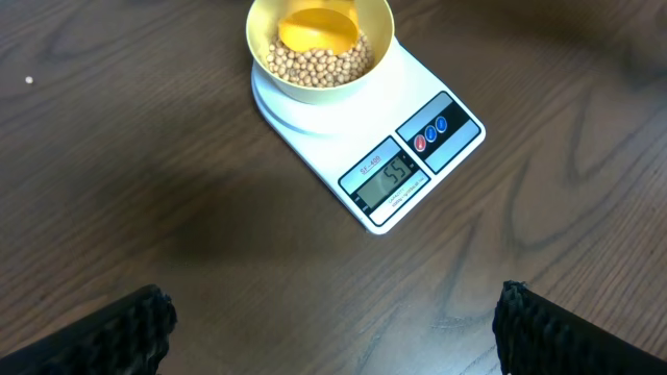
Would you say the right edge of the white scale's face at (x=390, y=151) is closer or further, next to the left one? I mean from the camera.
Further
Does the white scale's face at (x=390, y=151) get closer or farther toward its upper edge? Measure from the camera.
Farther
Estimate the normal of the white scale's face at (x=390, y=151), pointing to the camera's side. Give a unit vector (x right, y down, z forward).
x=0.08, y=-0.22, z=-0.97
